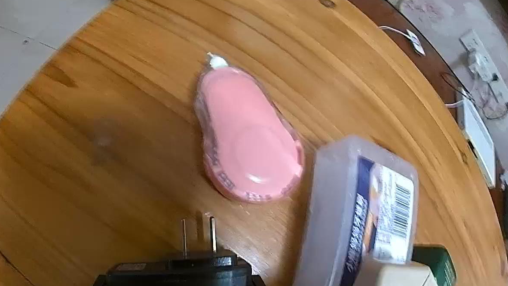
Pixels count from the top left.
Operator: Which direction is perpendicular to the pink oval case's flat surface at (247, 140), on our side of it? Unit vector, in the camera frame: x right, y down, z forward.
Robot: [0.31, -0.29, -0.91]
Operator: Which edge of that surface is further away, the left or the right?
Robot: the right edge
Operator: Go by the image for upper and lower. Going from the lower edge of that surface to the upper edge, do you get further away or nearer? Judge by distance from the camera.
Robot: further away
